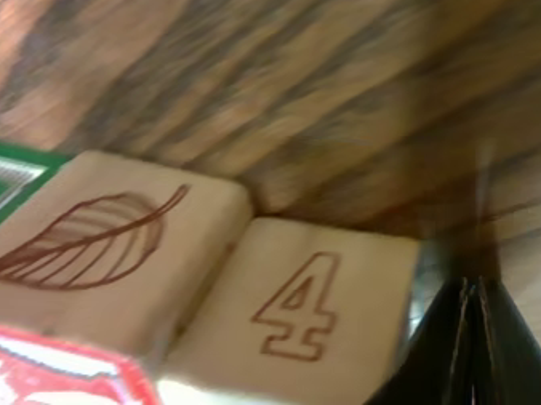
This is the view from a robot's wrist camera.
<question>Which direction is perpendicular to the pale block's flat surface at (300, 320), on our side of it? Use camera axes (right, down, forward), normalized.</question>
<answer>(-0.20, -0.61, -0.77)</answer>
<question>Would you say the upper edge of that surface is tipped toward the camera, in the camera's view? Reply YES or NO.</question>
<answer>NO</answer>
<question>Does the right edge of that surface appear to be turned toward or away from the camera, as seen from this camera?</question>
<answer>Toward.</answer>
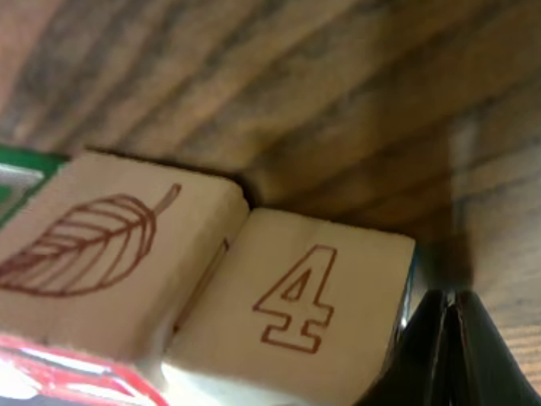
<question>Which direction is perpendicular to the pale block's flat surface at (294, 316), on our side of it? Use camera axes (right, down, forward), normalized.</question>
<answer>(-0.23, -0.55, -0.80)</answer>
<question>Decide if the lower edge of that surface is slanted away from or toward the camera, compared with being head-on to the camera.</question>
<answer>Toward.</answer>
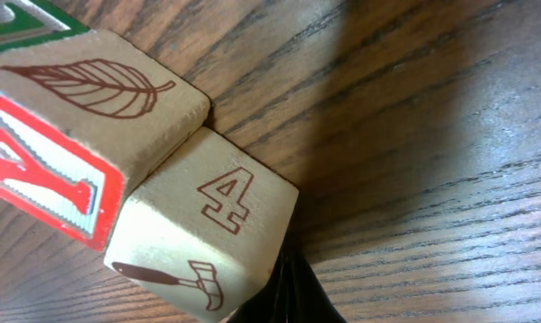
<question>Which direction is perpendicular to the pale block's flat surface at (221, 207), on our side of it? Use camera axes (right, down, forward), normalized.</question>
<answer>(0.45, -0.63, -0.64)</answer>
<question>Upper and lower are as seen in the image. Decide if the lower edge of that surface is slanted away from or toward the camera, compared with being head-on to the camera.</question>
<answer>Toward.</answer>
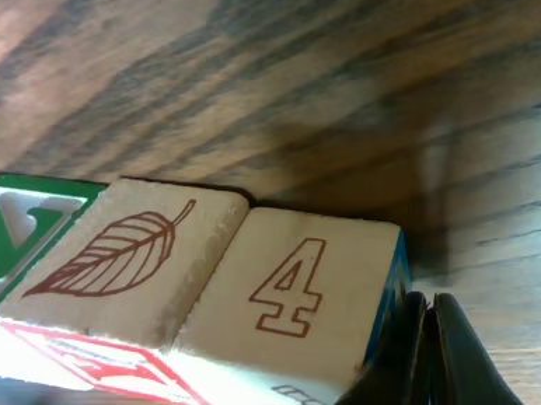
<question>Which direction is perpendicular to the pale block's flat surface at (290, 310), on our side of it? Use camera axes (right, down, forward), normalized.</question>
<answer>(-0.28, -0.61, -0.74)</answer>
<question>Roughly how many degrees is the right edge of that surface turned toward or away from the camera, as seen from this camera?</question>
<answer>Toward by 17°.</answer>
